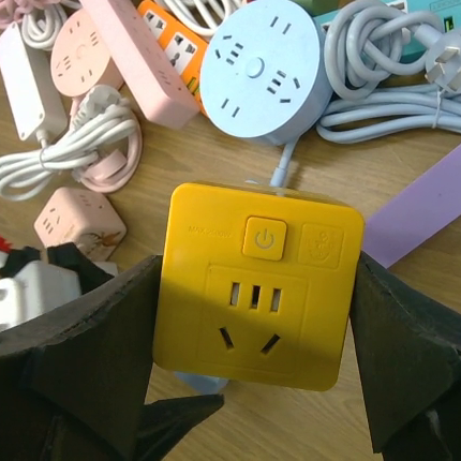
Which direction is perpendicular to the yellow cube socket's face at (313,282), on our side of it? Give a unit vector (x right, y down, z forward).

x=-0.10, y=0.09, z=-0.99

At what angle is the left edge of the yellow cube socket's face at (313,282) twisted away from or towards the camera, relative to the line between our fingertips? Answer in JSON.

{"direction": "none", "degrees": 0}

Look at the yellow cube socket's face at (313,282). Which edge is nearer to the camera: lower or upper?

upper

